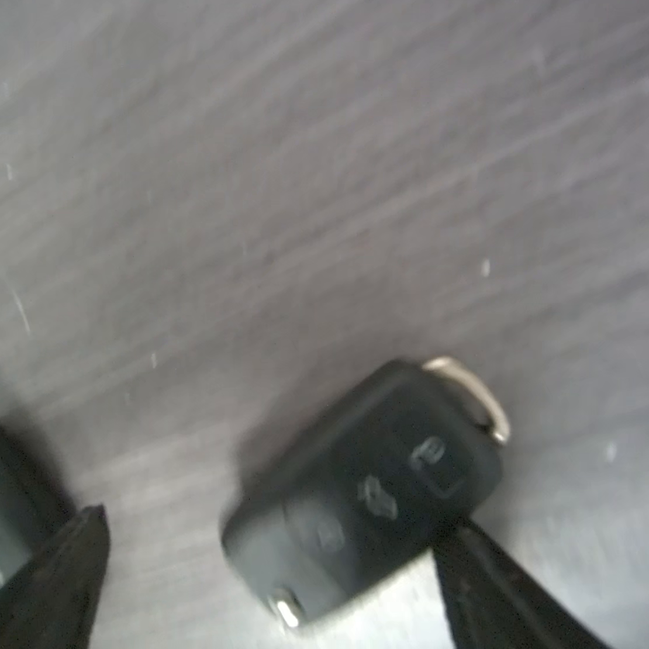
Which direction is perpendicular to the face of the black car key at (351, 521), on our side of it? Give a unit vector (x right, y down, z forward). (-0.16, 0.12, -0.98)
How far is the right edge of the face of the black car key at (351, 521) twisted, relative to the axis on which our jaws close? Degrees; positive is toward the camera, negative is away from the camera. 15
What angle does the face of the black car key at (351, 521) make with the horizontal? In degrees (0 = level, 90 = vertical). 3°
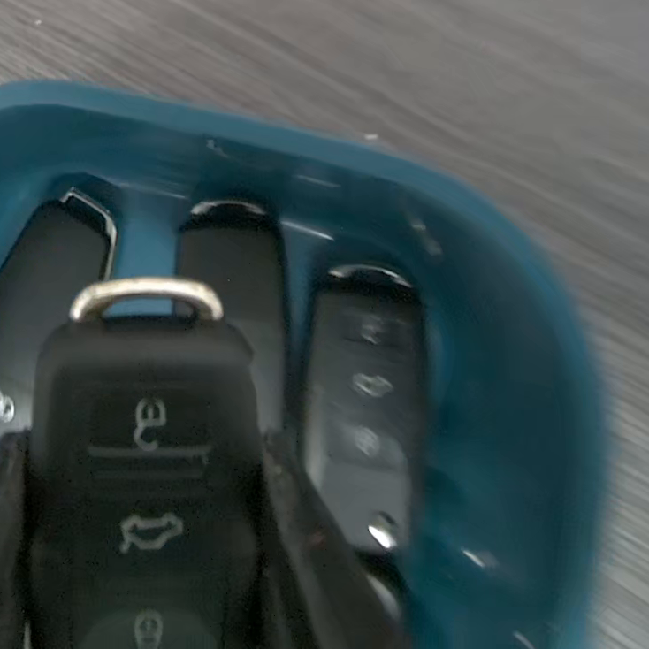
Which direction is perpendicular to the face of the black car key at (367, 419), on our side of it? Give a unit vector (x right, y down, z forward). (0.12, 0.15, -0.98)
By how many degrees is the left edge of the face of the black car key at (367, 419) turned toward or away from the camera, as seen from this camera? toward by 10°
